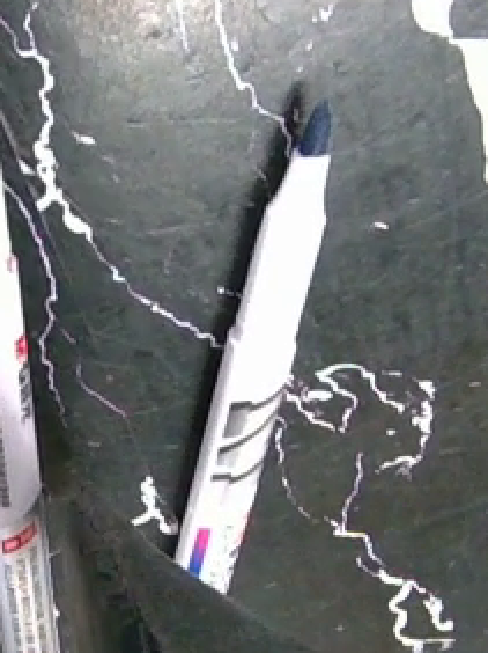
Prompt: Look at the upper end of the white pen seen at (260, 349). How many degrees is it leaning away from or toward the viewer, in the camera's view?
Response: toward by 32°

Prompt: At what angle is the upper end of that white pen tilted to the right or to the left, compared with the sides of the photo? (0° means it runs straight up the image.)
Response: right by 14°

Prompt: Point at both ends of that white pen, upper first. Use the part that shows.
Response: (322, 102) and (200, 585)

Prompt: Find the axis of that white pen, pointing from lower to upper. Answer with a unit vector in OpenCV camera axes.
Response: x=0.19, y=-0.86, z=-0.47

